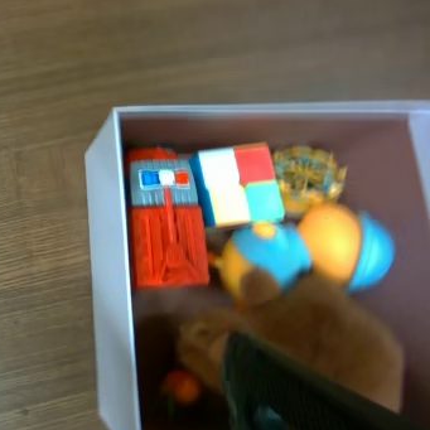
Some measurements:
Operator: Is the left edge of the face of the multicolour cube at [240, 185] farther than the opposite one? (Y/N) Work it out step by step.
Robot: Normal (right, down, forward): [0.46, -0.15, -0.87]
Result: N
